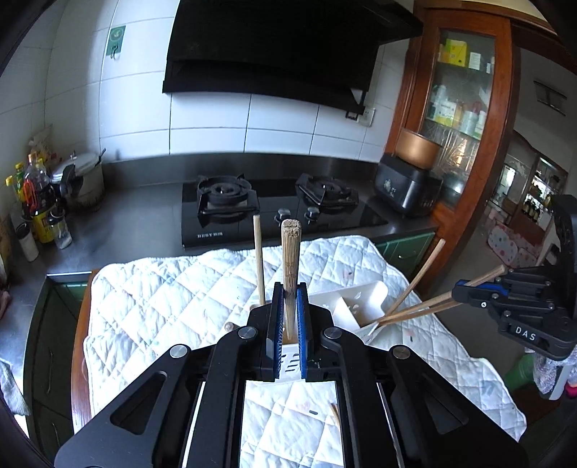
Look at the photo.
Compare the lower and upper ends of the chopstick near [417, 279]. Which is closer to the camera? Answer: the upper end
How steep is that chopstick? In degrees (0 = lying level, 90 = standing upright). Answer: 85°
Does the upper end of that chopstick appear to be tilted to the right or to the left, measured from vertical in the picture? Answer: to the right
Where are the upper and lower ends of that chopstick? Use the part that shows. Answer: [444, 239] and [386, 316]
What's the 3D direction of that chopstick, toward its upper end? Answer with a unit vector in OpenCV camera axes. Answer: [0.25, -0.80, -0.55]
